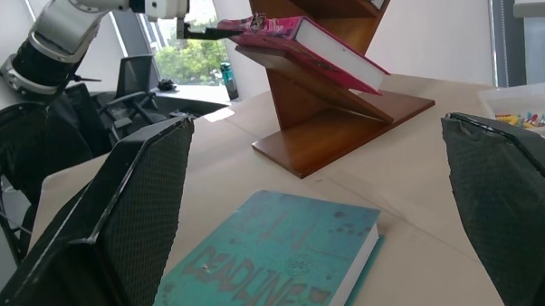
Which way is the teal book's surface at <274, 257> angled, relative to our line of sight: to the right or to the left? to the left
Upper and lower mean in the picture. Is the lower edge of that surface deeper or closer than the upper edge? closer
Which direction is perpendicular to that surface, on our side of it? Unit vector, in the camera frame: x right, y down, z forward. x=-0.29, y=-0.85, z=-0.43
